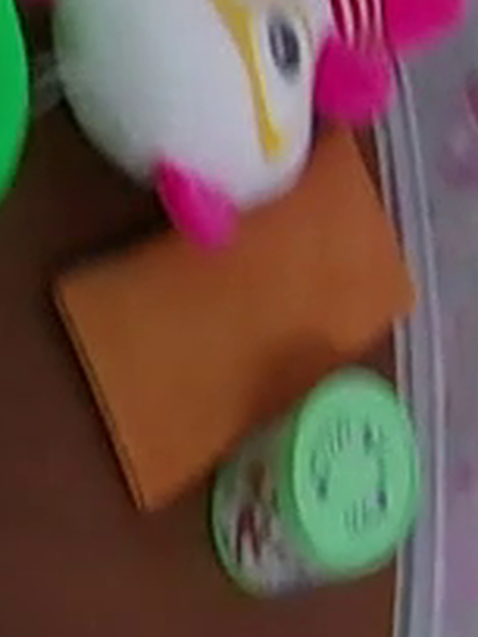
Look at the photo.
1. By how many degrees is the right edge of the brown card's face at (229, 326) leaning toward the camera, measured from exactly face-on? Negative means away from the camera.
-38
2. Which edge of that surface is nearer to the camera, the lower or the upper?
Lower
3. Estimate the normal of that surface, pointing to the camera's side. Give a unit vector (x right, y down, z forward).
(0.61, -0.16, -0.77)
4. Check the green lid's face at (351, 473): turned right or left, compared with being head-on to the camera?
Right
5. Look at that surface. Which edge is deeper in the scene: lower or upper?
Upper
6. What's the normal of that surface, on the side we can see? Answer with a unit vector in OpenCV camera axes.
(0.62, -0.22, -0.76)
